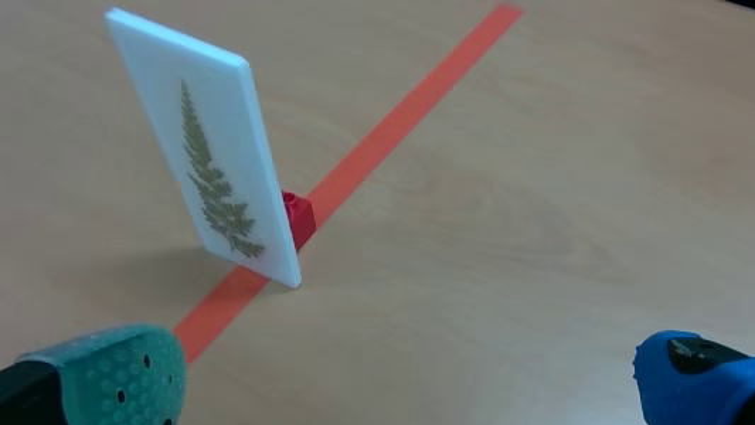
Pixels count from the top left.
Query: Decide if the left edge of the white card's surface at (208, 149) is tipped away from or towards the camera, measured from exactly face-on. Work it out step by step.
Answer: Normal (right, down, forward): (-0.51, 0.60, -0.62)
Result: away from the camera
